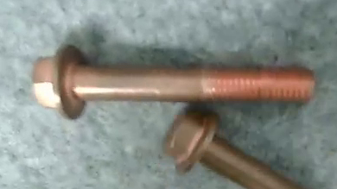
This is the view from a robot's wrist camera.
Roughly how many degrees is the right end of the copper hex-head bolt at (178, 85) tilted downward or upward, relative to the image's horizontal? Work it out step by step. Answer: Ends: right (313, 87); left (33, 81)
Result: 1° down
